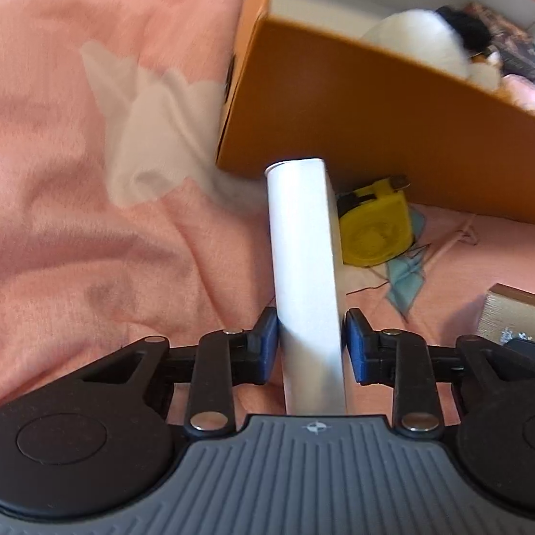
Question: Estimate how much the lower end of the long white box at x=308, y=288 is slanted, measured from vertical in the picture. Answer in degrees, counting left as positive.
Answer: -4

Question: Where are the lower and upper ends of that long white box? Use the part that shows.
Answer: x=317, y=417 and x=300, y=159

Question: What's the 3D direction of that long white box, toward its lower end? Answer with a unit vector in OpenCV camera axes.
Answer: [0.06, 1.00, -0.01]

